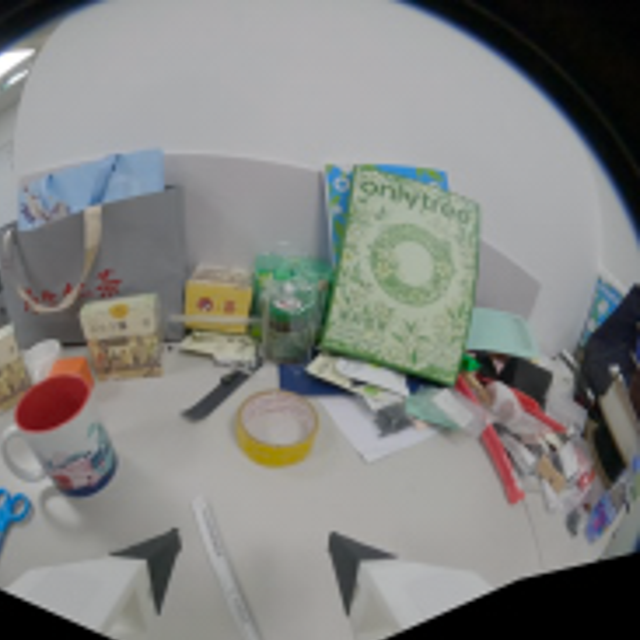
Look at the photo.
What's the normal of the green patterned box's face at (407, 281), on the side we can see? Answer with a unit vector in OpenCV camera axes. [-0.10, -0.02, -0.99]
